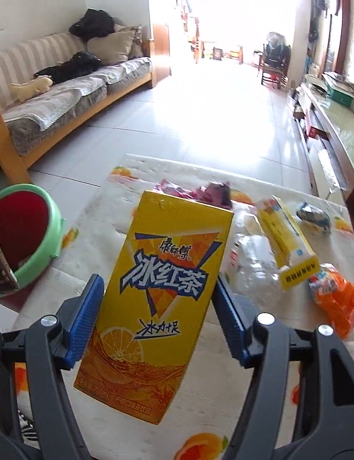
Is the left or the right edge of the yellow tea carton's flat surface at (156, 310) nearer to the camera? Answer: the right edge
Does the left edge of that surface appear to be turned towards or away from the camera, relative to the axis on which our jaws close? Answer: away from the camera
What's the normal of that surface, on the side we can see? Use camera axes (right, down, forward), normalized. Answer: (-0.11, -0.34, -0.93)
